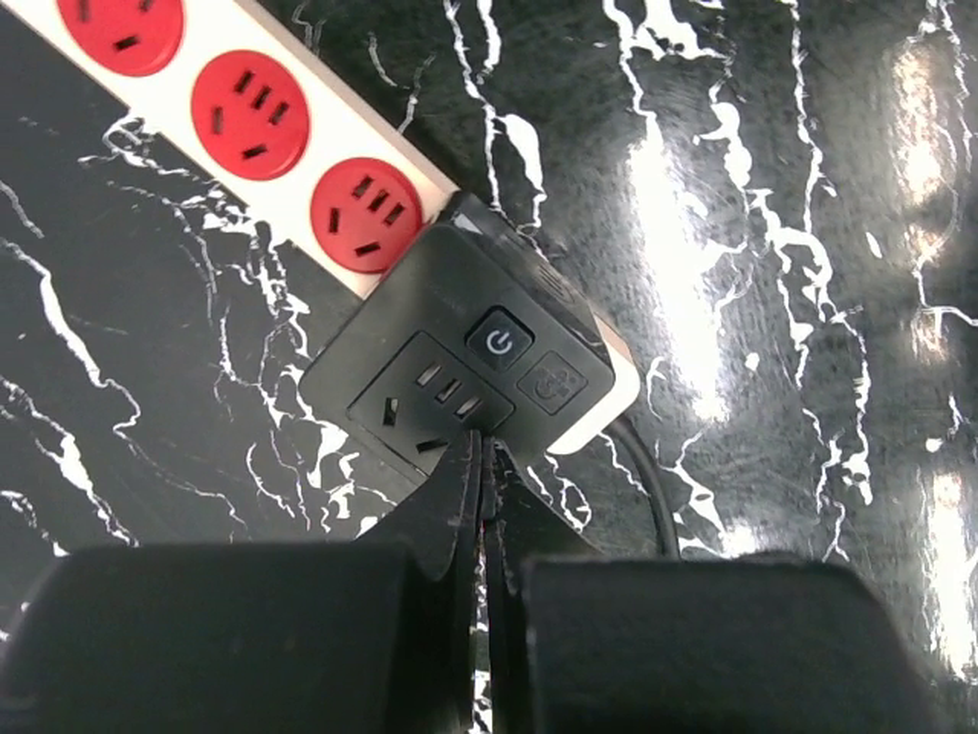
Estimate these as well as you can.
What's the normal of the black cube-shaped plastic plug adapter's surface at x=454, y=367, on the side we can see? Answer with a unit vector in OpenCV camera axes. (0.01, 0.35, -0.94)
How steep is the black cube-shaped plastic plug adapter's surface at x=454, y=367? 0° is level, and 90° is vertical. 3 deg.
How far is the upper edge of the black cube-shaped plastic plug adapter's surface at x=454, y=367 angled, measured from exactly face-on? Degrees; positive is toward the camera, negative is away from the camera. 21
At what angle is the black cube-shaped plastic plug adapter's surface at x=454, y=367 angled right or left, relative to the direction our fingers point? Right by 1 deg.
